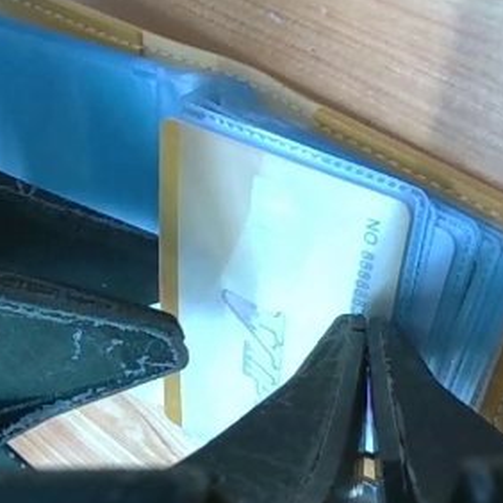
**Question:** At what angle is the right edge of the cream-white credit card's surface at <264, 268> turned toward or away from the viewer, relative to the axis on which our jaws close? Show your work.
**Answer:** Normal (right, down, forward): (-0.55, 0.45, -0.70)
Line between the fingertips: (0.98, -0.01, -0.18)
Result: 25 degrees toward

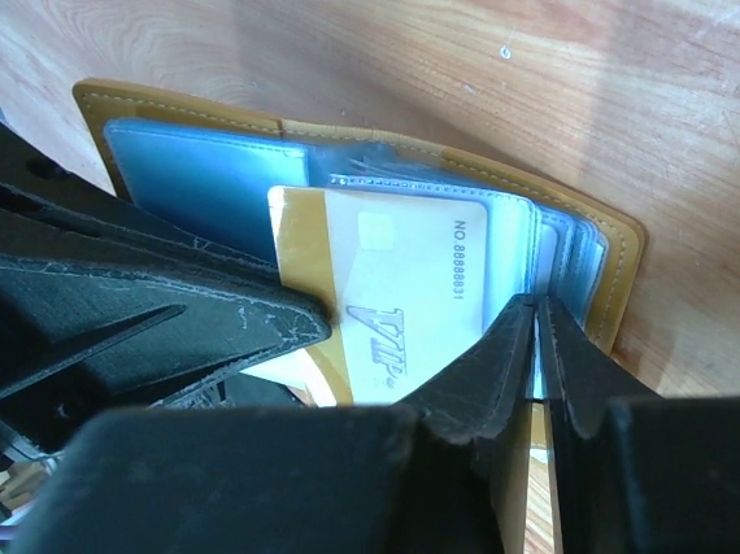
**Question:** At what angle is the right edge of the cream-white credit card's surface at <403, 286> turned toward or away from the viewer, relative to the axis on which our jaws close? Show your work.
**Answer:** Normal (right, down, forward): (-0.22, 0.54, -0.81)
Line between the fingertips: (0.95, 0.00, -0.31)
Result: 3 degrees away

